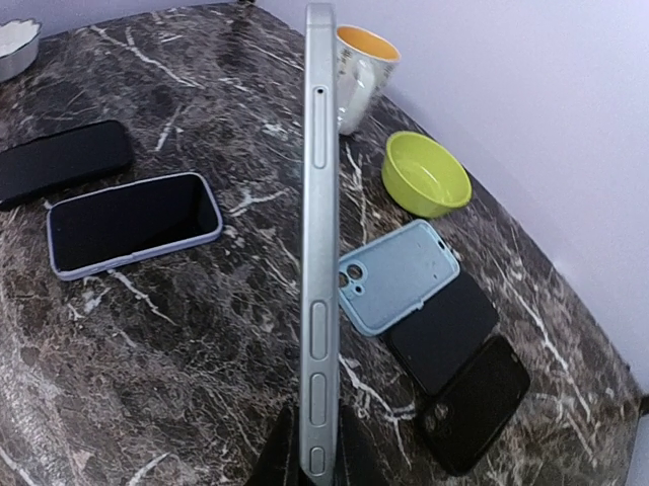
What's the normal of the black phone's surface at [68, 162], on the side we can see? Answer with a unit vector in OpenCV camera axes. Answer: x=0.36, y=-0.52, z=-0.78
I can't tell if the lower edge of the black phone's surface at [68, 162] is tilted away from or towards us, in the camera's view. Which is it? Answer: Towards.
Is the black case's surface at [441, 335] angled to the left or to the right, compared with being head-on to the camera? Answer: Right.
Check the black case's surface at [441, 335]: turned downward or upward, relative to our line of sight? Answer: Up.
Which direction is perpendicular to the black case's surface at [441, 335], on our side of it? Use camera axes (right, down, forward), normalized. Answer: x=0.35, y=-0.52, z=-0.77
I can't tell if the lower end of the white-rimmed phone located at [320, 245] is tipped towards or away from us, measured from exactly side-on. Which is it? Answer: Towards.
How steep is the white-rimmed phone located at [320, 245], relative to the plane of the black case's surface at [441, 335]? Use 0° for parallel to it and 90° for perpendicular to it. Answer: 26 degrees.
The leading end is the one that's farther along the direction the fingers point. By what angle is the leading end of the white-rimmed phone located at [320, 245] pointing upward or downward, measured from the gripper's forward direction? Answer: Up by 58 degrees.
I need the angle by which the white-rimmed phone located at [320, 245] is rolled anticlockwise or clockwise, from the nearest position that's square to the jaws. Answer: Clockwise by 1 degree.
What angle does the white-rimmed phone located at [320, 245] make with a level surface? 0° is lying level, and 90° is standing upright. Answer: 26 degrees.
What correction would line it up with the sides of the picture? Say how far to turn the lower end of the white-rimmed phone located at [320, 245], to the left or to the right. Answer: 0 degrees.
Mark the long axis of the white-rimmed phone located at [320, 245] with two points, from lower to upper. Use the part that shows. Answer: [317, 485] and [321, 4]
